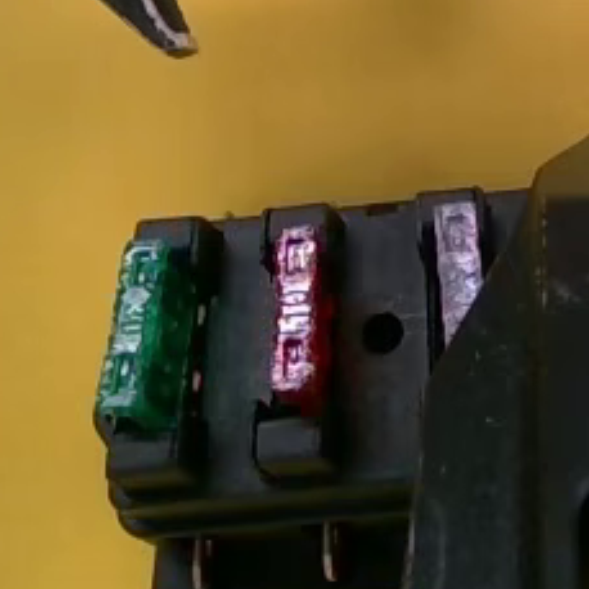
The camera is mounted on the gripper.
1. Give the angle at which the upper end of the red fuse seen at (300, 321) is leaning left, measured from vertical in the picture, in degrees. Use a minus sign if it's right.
1
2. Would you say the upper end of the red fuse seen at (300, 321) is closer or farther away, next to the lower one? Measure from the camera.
Farther away.
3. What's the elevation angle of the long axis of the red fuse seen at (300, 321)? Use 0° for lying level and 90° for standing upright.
5°.
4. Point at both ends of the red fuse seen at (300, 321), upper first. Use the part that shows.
(298, 227) and (301, 419)
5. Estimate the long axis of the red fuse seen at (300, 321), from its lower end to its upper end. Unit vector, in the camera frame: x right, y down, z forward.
(-0.03, -0.89, 0.45)
